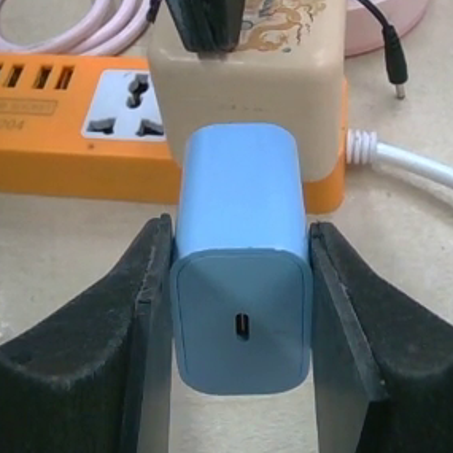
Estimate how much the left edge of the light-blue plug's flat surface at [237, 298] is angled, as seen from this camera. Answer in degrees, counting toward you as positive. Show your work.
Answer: Normal (right, down, forward): x=-0.03, y=0.63, z=-0.77
Result: -1
